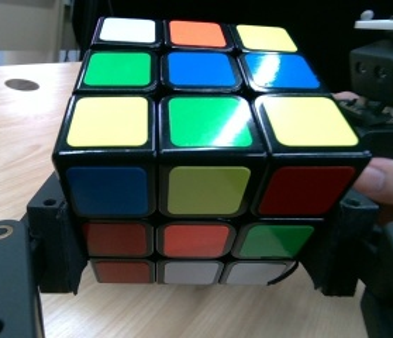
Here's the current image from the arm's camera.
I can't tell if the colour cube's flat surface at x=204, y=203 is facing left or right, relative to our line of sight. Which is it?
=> right
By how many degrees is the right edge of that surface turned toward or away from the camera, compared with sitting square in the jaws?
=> 1° toward
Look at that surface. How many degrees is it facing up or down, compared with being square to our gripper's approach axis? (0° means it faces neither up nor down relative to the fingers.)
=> 26° down
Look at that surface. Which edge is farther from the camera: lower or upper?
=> lower
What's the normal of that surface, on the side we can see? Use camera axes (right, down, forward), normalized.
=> x=0.09, y=0.69, z=-0.72
